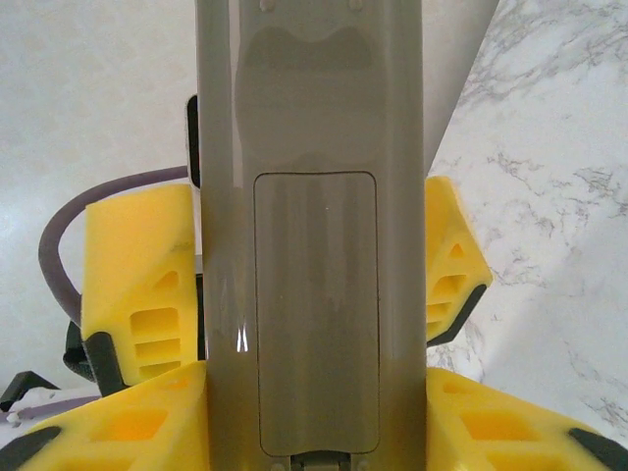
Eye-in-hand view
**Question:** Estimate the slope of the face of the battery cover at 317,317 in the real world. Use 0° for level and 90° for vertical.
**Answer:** 80 deg.

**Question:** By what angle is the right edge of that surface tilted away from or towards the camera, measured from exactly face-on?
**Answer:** 4 deg away from the camera.

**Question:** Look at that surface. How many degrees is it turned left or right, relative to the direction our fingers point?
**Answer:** 4 deg right.

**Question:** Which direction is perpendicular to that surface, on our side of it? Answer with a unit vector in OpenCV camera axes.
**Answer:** [0.06, 0.00, -1.00]

